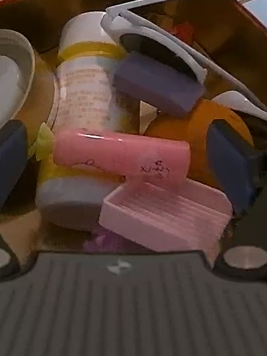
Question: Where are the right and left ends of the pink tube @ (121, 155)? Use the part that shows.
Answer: (189, 163) and (53, 144)

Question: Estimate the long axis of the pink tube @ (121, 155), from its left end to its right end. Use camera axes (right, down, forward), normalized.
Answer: (0.99, 0.14, 0.04)

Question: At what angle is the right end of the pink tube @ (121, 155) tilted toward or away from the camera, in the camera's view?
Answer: 0°

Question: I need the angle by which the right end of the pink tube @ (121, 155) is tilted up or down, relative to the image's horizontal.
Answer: down by 8°

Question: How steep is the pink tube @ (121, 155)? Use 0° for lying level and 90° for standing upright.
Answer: 3°

